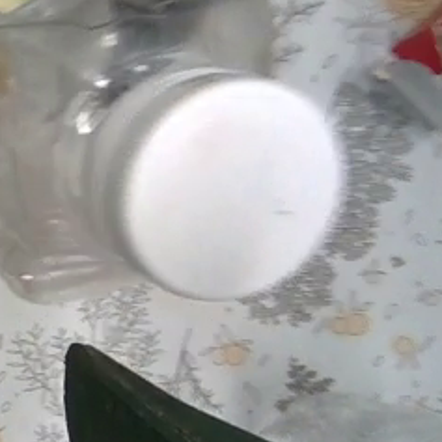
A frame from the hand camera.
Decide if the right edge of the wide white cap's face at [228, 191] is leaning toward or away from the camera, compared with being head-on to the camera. Away from the camera.
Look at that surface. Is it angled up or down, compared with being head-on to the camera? Down.
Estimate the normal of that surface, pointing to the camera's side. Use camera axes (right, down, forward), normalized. (0.43, 0.24, -0.87)
